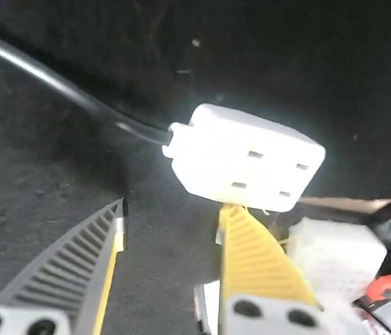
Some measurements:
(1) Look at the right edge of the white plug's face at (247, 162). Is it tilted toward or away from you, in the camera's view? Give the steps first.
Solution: Normal (right, down, forward): x=0.13, y=0.54, z=-0.83
Result: Away
